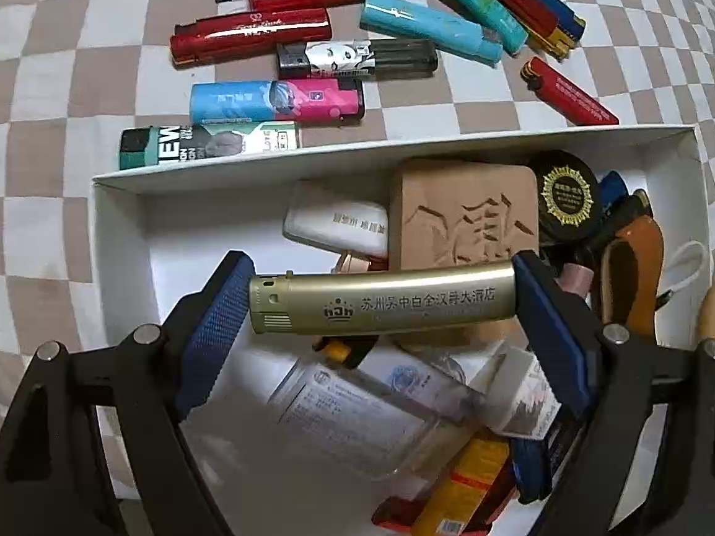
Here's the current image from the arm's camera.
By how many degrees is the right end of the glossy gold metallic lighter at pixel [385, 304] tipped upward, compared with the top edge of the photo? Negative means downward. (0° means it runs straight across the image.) 4
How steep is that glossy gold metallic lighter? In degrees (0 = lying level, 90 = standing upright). 19°.
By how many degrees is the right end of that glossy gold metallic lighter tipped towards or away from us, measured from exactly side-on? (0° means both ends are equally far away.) 4° towards us.
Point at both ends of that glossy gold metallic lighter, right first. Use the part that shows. [522, 288] and [248, 306]
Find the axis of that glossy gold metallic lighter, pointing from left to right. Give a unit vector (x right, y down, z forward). (0.99, -0.06, -0.12)
